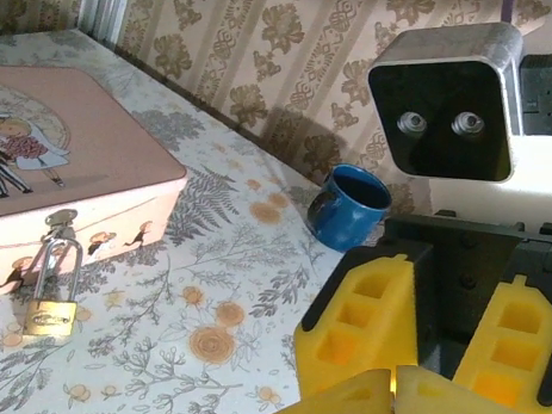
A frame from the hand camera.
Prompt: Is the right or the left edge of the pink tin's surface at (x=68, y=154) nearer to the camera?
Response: The left edge

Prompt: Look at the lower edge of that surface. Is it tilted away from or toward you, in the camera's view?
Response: Toward me

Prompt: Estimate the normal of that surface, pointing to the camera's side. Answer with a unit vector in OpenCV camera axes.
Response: [0.39, -0.73, -0.57]

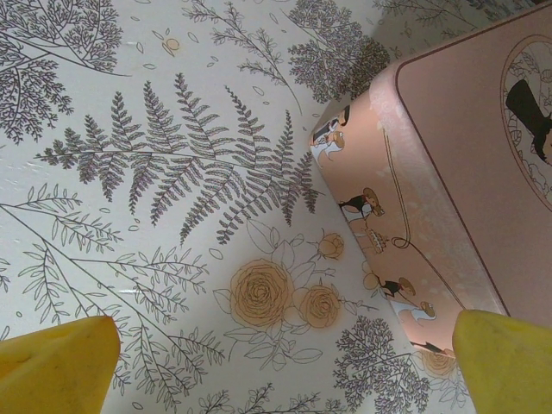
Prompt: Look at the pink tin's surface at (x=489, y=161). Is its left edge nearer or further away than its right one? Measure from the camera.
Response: Nearer

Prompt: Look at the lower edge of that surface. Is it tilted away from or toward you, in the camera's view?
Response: Toward me

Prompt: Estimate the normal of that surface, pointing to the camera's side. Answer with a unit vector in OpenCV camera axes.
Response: [0.38, -0.16, -0.91]

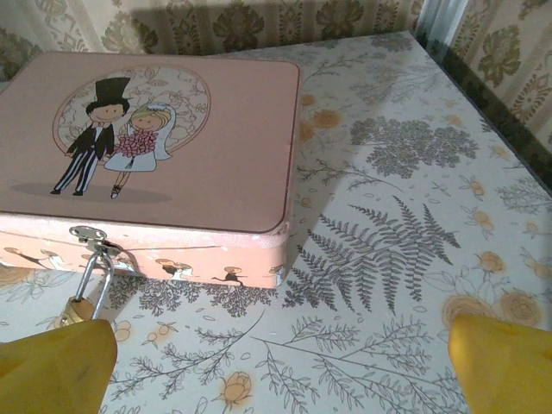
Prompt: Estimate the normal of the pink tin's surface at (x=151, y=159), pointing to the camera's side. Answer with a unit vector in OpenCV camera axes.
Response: [-0.01, -0.57, -0.82]

